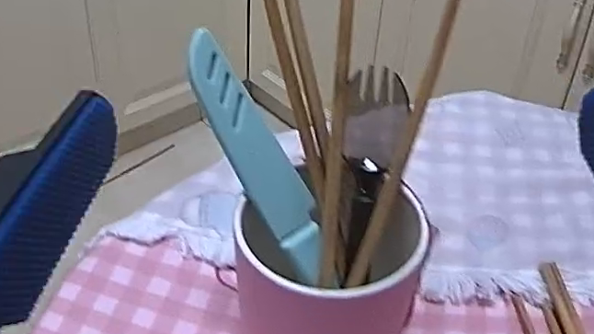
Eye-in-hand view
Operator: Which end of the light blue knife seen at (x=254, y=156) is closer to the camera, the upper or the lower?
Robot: The upper end
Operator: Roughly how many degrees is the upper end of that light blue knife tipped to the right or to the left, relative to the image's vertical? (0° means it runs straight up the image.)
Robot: 30 degrees to the left
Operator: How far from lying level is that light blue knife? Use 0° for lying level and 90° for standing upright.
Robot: 57 degrees
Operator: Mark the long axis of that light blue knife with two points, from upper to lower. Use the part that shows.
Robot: (x=189, y=33) and (x=326, y=274)
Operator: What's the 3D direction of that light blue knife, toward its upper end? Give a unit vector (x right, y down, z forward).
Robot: (-0.44, -0.81, -0.39)
